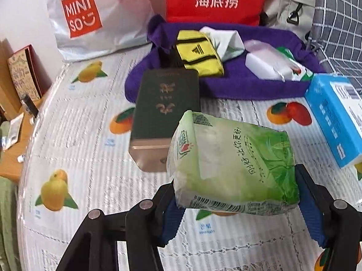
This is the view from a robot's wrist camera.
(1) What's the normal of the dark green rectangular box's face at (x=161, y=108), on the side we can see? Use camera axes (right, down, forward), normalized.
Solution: [-0.09, -0.53, -0.85]
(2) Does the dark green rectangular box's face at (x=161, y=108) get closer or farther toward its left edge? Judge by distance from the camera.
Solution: Farther.
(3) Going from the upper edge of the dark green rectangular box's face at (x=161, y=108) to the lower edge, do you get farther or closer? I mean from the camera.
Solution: Closer.
